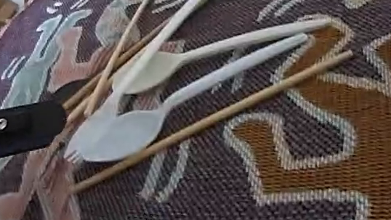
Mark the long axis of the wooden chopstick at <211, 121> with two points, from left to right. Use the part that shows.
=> <72, 191> and <352, 52>
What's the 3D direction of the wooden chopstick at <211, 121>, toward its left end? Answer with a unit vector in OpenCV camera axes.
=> x=-0.88, y=0.44, z=0.20
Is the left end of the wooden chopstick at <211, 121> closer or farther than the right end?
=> Farther
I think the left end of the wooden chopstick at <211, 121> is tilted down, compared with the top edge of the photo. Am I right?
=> Yes
